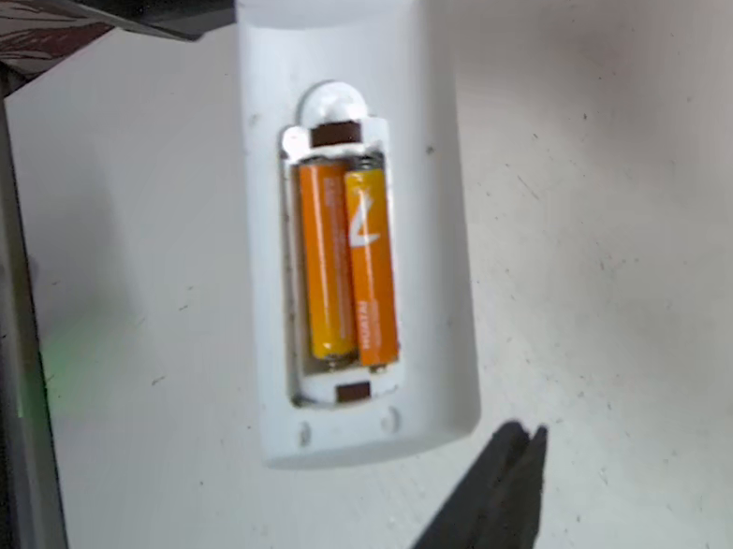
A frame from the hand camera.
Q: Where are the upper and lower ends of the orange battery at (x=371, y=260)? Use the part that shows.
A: (x=363, y=158) and (x=379, y=366)
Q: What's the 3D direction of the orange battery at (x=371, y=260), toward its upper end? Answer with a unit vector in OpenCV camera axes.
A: (-0.13, -0.99, -0.04)
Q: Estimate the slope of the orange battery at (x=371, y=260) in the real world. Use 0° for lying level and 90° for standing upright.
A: 31°
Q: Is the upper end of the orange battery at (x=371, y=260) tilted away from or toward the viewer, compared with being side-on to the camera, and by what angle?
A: toward the viewer by 1°
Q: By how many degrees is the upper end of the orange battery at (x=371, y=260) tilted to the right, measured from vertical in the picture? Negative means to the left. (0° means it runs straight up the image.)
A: -4
